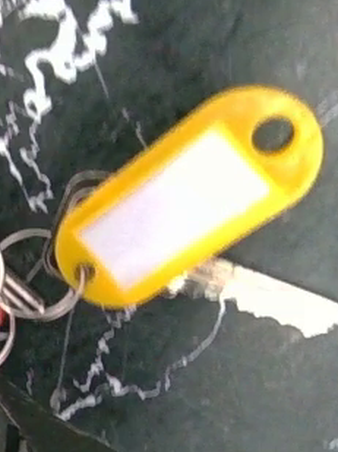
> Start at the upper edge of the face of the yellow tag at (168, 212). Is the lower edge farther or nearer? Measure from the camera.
Farther
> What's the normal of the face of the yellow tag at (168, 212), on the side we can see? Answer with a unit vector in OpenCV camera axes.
[-0.04, 0.29, -0.96]
